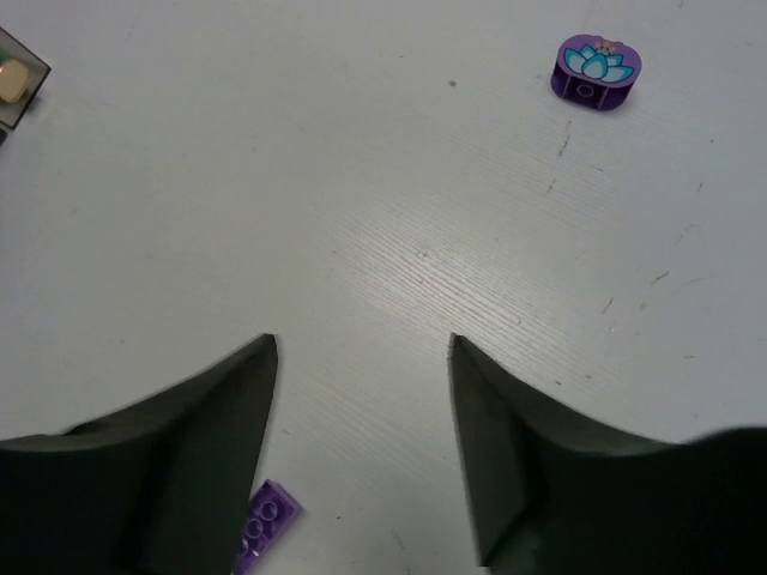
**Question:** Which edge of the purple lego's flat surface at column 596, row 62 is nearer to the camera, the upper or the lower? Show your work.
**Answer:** Normal (right, down, forward): [-0.17, -0.23, -0.96]
Result: Lower.

